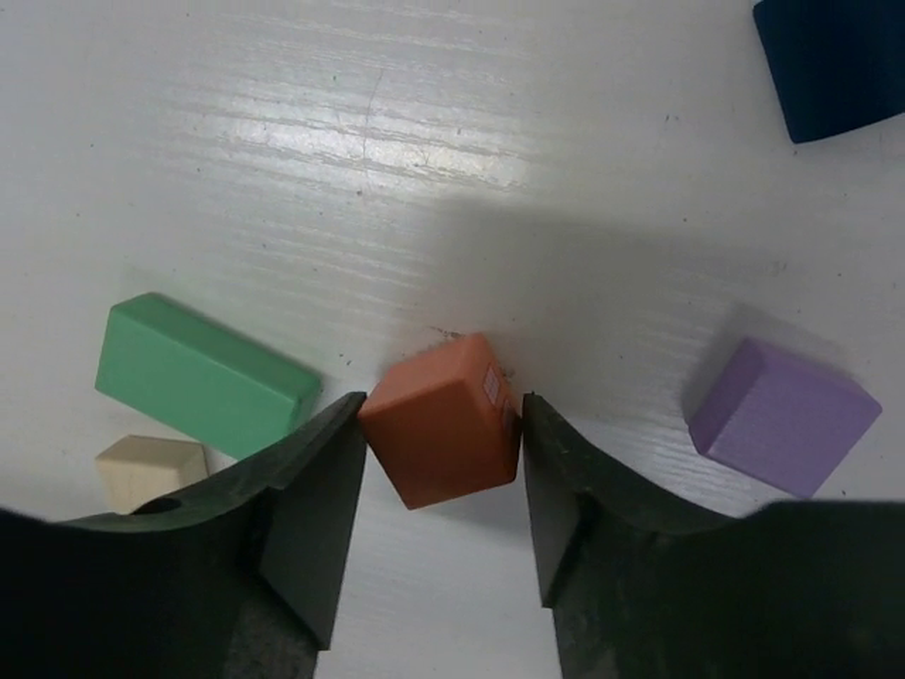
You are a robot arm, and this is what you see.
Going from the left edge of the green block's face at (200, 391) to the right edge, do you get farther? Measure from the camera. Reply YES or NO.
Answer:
NO
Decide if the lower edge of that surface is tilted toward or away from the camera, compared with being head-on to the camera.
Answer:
Away
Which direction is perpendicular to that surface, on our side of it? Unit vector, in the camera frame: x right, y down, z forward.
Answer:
[-0.19, 0.35, -0.92]
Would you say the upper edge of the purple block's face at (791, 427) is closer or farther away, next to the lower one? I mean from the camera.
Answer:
Closer
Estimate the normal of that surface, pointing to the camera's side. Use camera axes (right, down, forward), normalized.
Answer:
[-0.21, 0.34, -0.92]
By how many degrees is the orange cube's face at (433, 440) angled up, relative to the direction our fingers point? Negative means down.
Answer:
28
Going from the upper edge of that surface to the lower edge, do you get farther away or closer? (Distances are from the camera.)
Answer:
Farther away
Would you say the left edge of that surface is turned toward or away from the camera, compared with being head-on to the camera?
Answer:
Away
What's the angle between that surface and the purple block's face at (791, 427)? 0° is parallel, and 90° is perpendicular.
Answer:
3 degrees
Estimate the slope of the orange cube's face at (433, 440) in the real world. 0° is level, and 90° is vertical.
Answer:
2 degrees
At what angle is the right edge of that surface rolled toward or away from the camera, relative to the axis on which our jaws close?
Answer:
9 degrees toward
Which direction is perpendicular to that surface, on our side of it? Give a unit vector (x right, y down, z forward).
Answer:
[-0.19, 0.38, -0.91]
